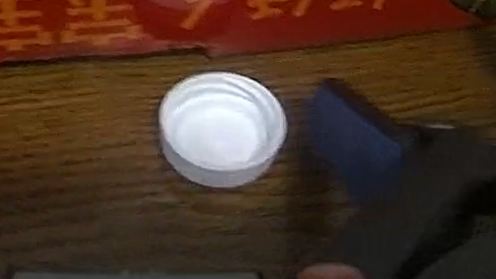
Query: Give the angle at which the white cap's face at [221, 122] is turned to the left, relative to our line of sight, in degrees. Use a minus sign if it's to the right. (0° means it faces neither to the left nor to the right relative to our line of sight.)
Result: -8
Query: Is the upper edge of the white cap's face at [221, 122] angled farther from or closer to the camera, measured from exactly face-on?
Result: farther
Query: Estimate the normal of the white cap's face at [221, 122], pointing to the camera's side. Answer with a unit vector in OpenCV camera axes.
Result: x=0.15, y=-0.55, z=-0.82
